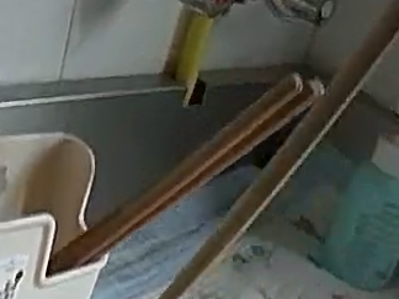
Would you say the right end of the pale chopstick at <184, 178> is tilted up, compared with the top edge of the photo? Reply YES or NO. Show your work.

Ends: right <315, 78>; left <50, 275>
Result: YES

